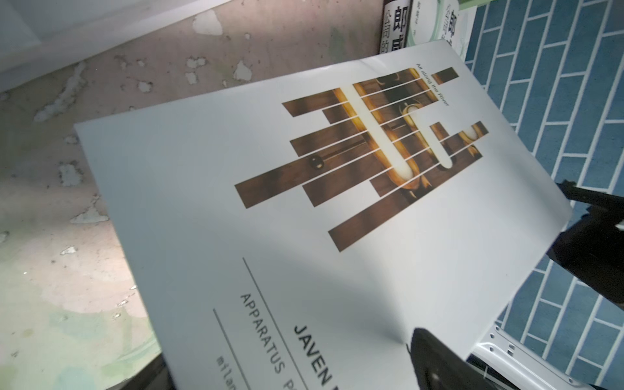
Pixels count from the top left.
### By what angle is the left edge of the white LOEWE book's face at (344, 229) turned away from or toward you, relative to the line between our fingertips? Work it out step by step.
Normal (right, down, forward): [0.33, -0.45, -0.83]
Line between the fingertips: [1.00, 0.00, 0.05]
Result: toward by 17°

